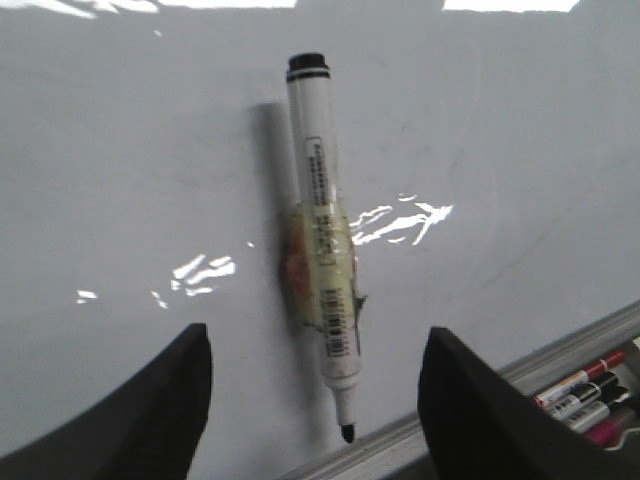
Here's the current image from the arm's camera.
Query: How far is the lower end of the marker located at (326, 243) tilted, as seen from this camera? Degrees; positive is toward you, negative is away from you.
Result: -9
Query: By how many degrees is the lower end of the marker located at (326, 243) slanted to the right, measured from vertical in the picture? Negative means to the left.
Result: 6
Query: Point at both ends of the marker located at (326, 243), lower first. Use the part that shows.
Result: (349, 442) and (305, 53)
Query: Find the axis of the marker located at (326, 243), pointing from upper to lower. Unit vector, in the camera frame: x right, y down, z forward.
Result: (0.11, 0.98, 0.13)
